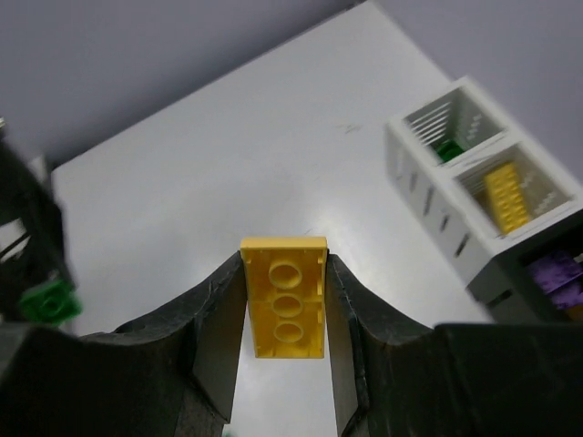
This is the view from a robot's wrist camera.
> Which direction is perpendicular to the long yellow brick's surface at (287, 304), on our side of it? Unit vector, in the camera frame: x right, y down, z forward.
[-0.04, 0.48, -0.87]
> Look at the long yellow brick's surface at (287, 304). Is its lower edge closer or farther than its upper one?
farther
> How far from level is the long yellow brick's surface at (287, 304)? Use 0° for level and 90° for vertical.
54 degrees
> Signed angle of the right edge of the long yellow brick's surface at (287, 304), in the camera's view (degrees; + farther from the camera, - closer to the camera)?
-4
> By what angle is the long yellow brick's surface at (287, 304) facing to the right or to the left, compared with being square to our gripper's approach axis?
1 degree to the left
